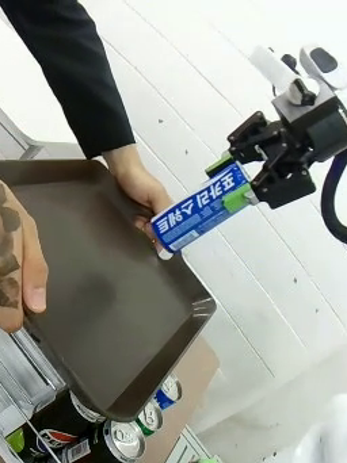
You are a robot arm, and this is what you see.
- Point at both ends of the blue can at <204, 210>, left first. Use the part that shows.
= <158, 240> and <249, 179>
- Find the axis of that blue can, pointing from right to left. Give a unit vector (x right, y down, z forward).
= x=-0.78, y=0.53, z=0.33
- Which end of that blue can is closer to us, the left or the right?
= Right
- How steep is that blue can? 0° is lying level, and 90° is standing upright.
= 85°
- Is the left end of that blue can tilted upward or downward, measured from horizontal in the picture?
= Down
